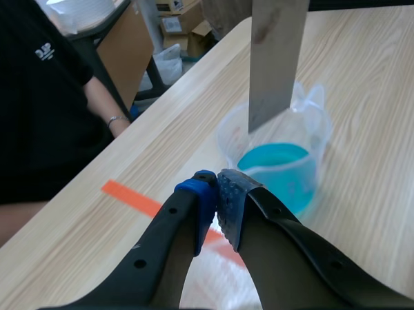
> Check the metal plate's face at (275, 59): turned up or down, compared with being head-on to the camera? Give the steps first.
Normal (right, down, forward): x=0.51, y=0.65, z=-0.57
Result: Down.
